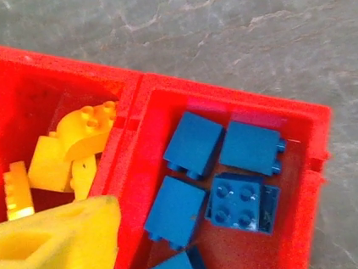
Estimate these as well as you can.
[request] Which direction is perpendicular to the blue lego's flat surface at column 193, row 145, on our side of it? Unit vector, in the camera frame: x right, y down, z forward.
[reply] x=-0.26, y=-0.17, z=-0.95
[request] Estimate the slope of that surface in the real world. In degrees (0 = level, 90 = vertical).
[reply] 2 deg
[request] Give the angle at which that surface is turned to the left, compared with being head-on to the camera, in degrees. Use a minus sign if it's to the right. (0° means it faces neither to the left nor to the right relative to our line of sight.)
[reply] 13
